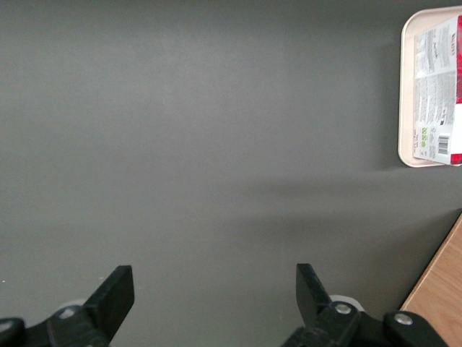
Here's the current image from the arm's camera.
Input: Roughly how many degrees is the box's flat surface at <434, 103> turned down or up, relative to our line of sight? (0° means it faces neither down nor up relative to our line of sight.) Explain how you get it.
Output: Normal (right, down, forward): (-0.99, 0.09, 0.06)
Result: 3° down
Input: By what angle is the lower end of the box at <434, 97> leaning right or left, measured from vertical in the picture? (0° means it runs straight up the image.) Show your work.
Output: Ends: lower <435, 164>; upper <433, 23>
Result: 1° right
